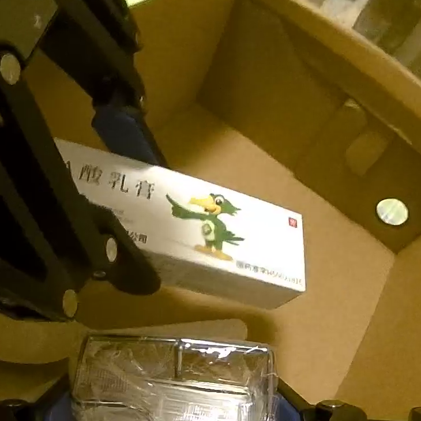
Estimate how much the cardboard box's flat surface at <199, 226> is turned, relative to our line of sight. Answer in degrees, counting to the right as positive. 26
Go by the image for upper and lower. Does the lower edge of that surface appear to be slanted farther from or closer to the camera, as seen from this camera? closer
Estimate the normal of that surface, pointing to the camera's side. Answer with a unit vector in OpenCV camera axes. x=0.42, y=-0.48, z=-0.77
